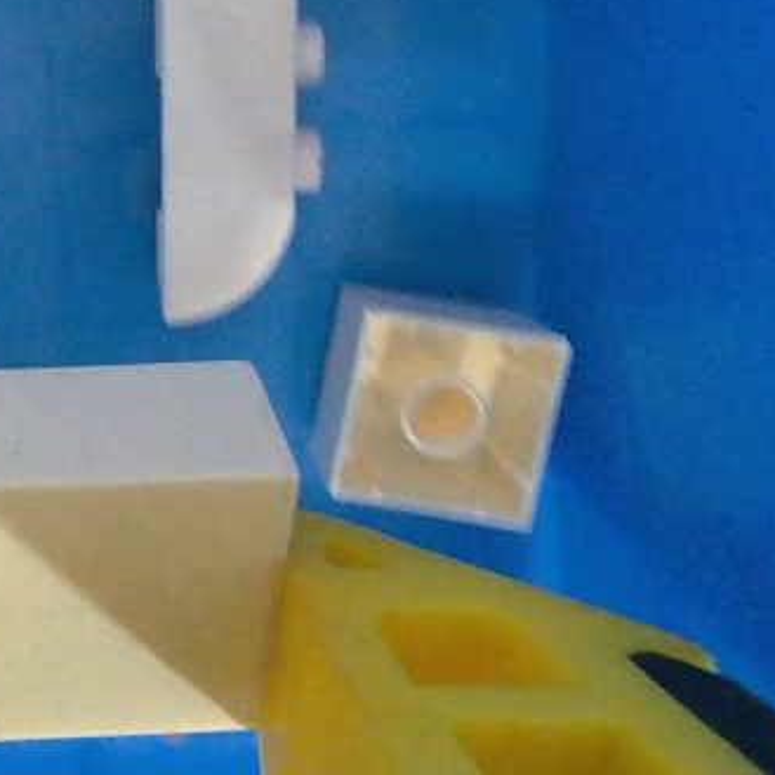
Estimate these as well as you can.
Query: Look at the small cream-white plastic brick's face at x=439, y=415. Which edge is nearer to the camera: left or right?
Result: The left edge
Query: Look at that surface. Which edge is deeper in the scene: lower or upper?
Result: The lower edge
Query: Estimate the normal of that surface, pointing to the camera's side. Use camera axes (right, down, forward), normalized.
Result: [0.17, 0.26, -0.95]
